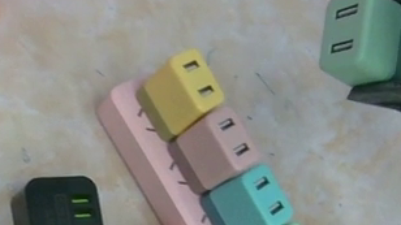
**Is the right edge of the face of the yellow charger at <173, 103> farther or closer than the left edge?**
Closer

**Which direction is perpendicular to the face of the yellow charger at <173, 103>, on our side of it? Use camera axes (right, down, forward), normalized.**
(-0.62, 0.32, -0.72)

